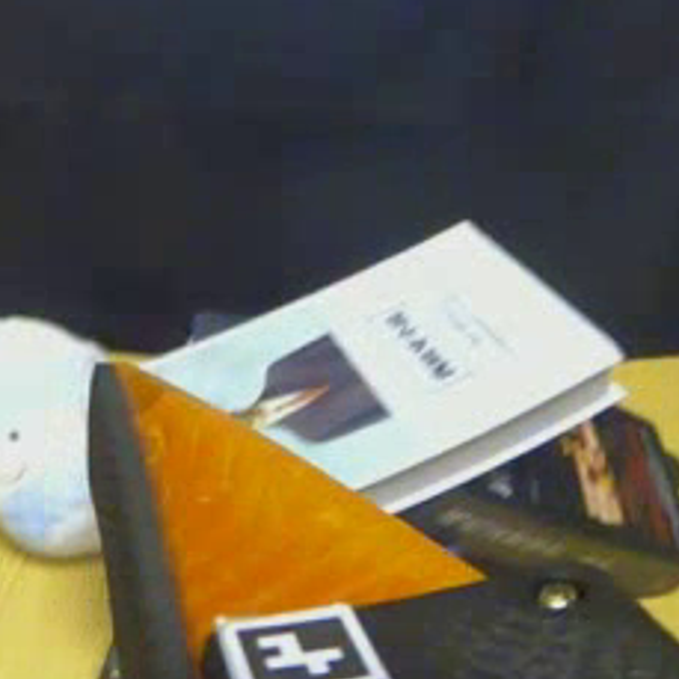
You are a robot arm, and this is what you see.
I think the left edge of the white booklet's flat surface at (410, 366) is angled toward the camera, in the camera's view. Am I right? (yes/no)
no
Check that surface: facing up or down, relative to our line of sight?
up
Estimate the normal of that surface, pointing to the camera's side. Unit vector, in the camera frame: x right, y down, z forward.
x=-0.24, y=-0.70, z=-0.67
